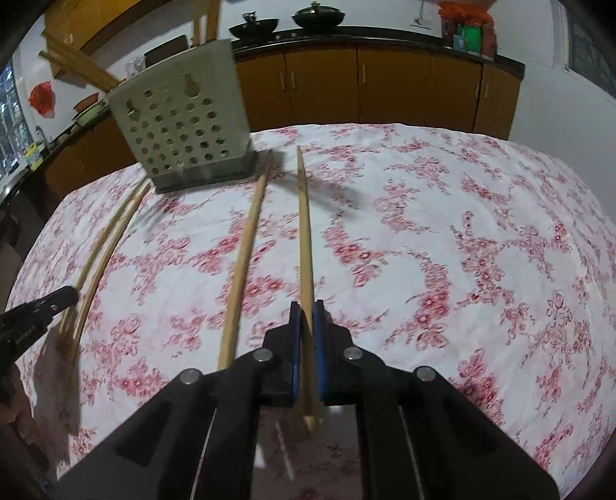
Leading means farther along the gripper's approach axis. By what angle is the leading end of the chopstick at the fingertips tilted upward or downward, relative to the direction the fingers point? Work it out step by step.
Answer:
Ends: upper (302, 146); lower (310, 431)
Axis, lower to upper (right, down, forward): [-0.03, -0.75, 0.66]
Fingers: [-0.01, -0.25, 0.97]
Result: up by 34°
